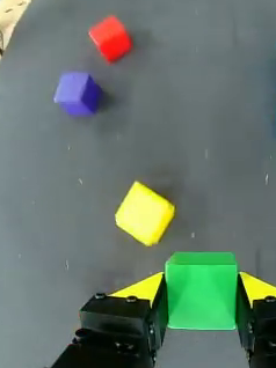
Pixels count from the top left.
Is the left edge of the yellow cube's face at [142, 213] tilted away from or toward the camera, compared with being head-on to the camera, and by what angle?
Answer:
16 degrees away
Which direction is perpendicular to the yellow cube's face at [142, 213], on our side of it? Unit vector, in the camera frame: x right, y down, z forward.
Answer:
(-0.29, -0.15, -0.95)
